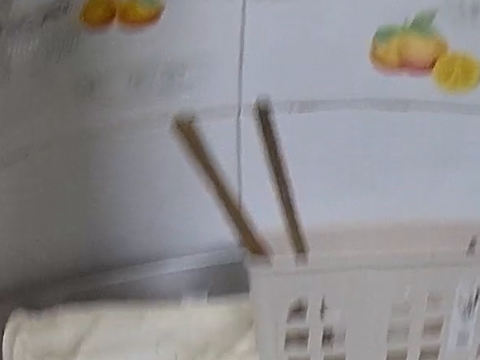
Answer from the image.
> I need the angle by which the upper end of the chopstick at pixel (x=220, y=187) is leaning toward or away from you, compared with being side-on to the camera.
32 degrees toward
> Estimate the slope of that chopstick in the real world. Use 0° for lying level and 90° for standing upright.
58 degrees
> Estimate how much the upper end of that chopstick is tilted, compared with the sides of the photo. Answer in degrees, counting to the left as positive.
31
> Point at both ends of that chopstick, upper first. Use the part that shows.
(x=178, y=115) and (x=263, y=259)
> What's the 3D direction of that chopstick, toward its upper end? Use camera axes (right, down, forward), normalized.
(-0.42, -0.74, -0.52)
